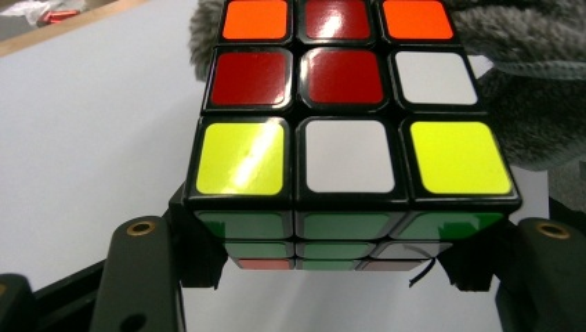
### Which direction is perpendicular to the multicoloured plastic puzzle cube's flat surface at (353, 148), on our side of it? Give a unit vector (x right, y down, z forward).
(-0.02, -0.43, -0.90)

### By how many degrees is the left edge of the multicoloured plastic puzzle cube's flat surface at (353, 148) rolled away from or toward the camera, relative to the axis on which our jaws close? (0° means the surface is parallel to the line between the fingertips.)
1° away

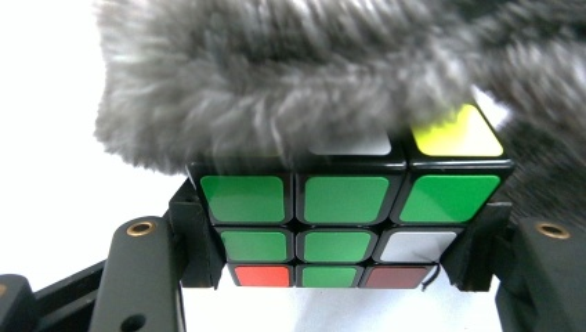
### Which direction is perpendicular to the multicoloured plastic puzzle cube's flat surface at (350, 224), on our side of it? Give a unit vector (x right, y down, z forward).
(-0.03, 0.69, -0.72)

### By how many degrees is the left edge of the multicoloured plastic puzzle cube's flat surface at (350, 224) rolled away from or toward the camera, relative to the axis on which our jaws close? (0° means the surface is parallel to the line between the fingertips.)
2° away

